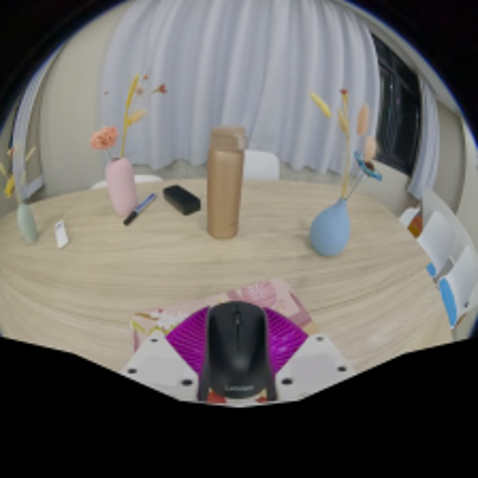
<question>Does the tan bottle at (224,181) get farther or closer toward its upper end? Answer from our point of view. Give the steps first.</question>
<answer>Ends: upper (227,126); lower (223,238)
Axis, lower to upper (right, down, forward): [0.07, -0.75, -0.65]
Result: closer</answer>
